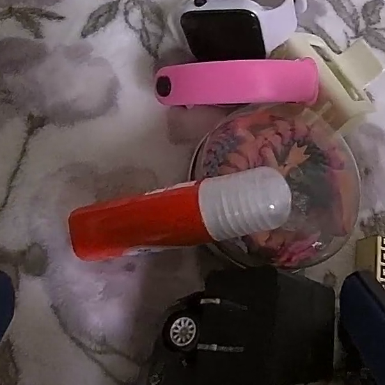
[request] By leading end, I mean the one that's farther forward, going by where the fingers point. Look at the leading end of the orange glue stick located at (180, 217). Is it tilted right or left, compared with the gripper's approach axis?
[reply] Left.
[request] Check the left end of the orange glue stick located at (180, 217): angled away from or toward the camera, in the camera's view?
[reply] Away from the camera.
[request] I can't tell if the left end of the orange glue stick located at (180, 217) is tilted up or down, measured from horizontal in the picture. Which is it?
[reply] Down.
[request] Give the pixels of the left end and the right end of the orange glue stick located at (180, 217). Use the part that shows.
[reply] (70, 239) and (290, 191)
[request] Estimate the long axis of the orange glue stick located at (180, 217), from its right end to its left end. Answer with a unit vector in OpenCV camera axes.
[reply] [-0.93, 0.23, 0.30]
